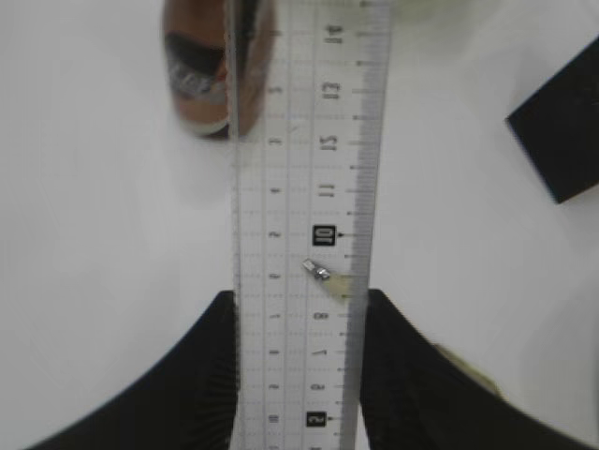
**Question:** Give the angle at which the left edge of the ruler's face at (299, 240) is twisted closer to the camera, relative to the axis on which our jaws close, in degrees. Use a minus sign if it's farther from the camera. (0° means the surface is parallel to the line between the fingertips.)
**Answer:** 0

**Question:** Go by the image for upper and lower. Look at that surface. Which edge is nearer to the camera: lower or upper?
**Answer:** the upper edge

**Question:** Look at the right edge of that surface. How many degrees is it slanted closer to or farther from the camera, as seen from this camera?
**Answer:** 2° farther from the camera

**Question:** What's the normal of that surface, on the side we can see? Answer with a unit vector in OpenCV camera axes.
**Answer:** [0.03, 0.34, -0.94]

